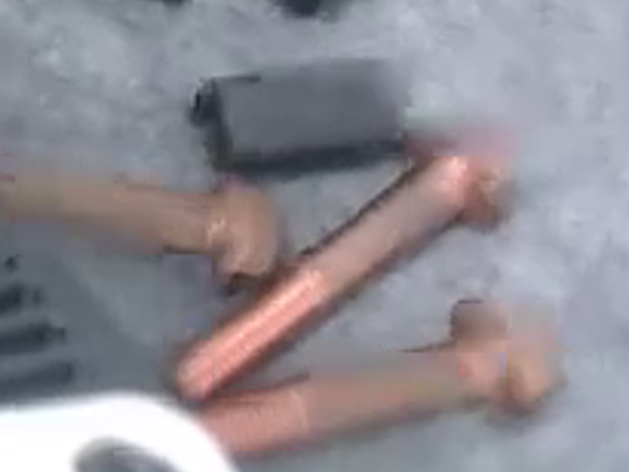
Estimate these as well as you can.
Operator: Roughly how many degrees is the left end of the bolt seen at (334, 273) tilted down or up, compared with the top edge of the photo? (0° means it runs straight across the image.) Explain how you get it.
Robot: Ends: left (177, 391); right (495, 151)
Result: 37° down
